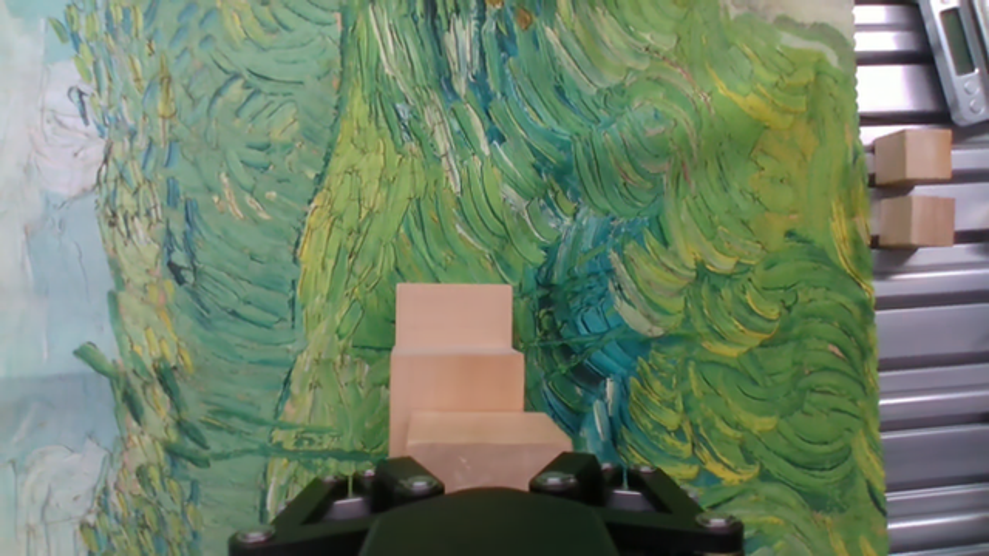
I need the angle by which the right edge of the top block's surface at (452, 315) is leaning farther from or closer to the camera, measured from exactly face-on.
farther from the camera by 3°
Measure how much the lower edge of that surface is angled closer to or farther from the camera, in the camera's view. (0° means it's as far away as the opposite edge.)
closer to the camera by 5°
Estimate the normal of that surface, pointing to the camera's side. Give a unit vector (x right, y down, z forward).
x=0.11, y=-0.13, z=-0.99
